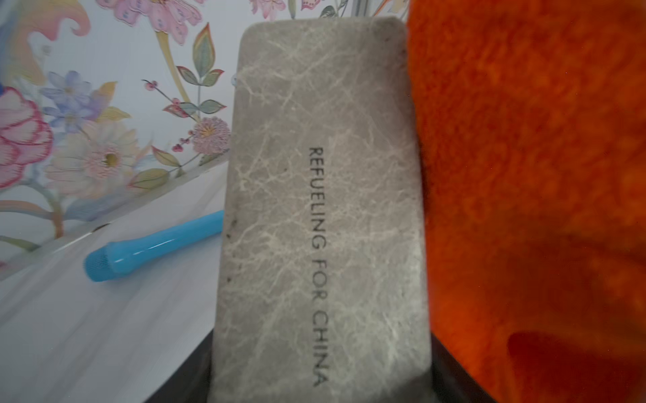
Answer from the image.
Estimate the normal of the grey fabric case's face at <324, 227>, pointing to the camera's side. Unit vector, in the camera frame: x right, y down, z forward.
[-0.01, -0.17, -0.99]

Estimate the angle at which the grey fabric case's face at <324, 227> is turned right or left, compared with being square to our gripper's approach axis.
1° left

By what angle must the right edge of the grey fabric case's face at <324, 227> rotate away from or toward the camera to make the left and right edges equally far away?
0°

